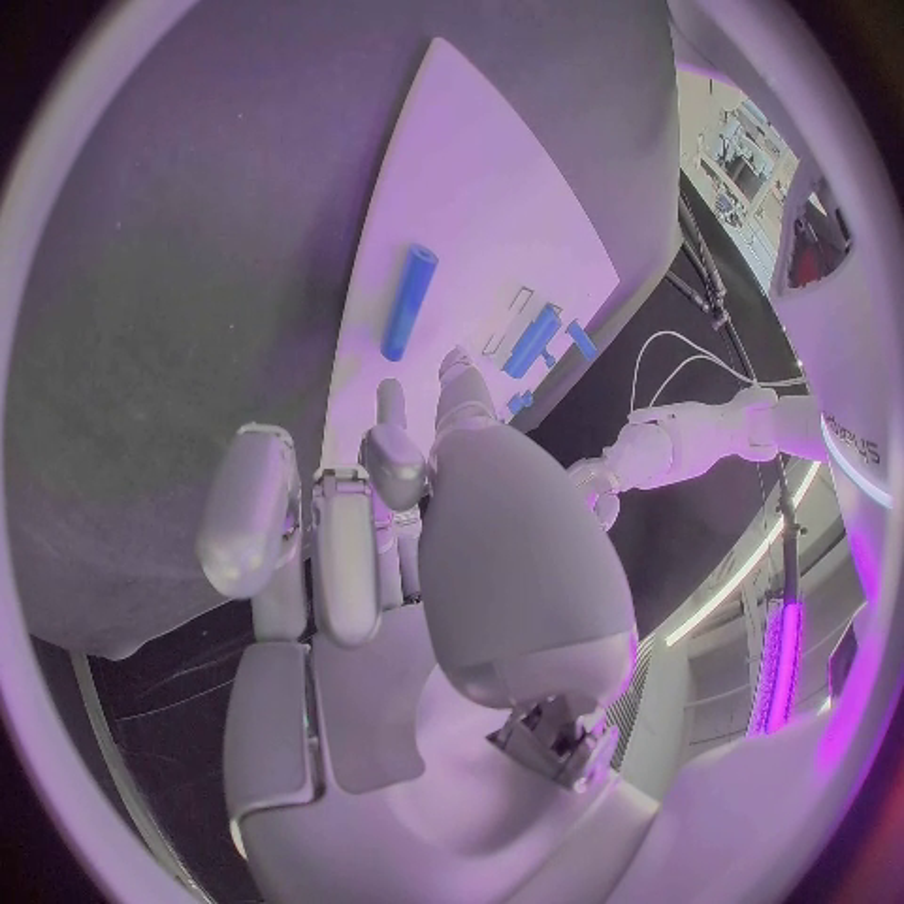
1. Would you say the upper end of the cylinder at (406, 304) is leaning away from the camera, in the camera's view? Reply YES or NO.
NO
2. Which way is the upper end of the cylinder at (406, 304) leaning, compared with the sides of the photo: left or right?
right
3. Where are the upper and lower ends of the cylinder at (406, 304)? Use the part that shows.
(424, 248) and (389, 360)
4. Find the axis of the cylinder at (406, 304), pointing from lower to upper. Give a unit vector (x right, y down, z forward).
x=0.43, y=-0.56, z=-0.71
